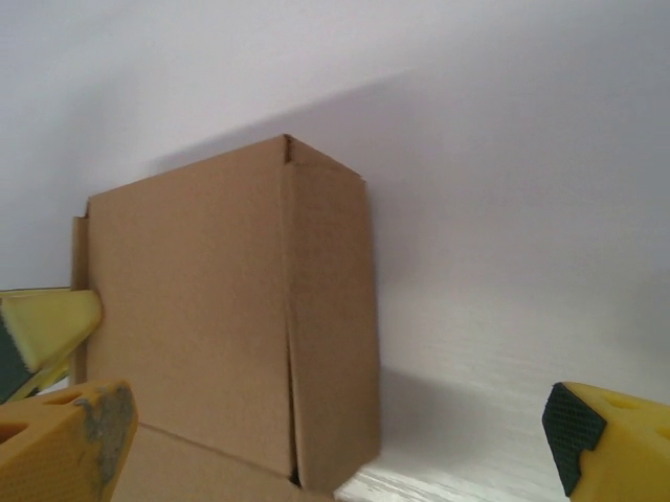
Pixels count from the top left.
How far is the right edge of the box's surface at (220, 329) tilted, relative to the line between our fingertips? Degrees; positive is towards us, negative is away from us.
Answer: 38
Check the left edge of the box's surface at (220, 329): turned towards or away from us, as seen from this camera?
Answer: away
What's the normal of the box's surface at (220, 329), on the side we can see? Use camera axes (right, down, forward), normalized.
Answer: [-0.63, -0.04, -0.78]
